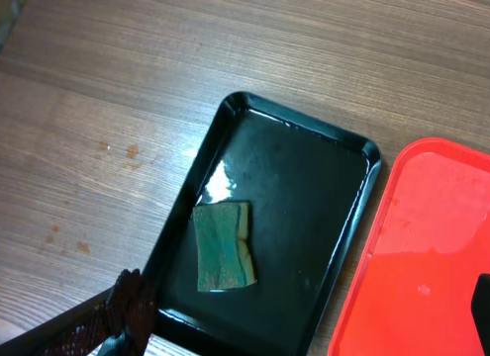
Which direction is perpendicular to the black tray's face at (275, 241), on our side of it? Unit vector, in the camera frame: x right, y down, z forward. [-0.22, -0.15, -0.96]
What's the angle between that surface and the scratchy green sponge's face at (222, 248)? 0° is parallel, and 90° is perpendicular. 4°.
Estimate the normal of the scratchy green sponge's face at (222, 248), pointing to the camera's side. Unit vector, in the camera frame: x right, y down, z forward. [-0.17, -0.10, -0.98]
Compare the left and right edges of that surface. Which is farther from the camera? Left.
